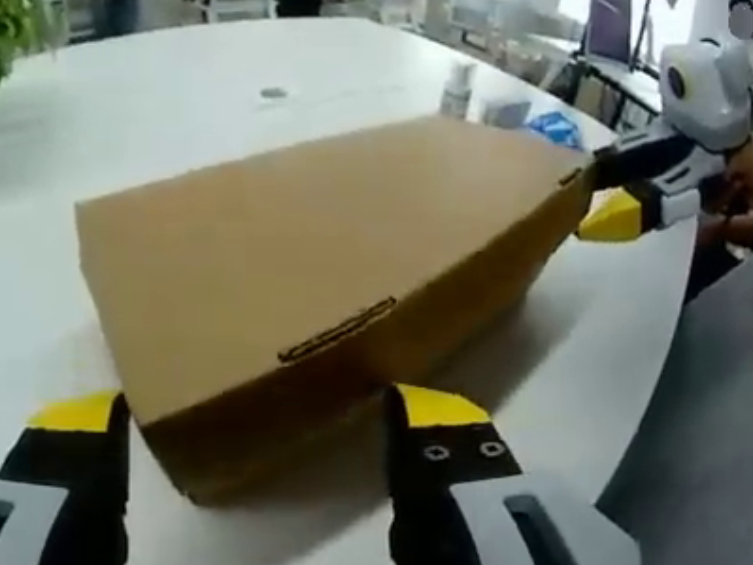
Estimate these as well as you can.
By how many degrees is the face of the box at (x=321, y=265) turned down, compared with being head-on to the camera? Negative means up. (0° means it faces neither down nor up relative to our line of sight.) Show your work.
Normal (right, down, forward): (0.10, -0.77, -0.64)
Result: -52
